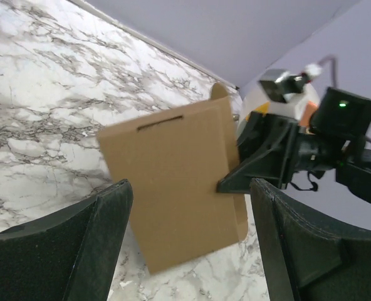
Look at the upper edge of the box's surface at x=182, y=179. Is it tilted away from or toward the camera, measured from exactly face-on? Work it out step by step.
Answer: Normal (right, down, forward): (0.23, 0.32, -0.92)
Result: toward
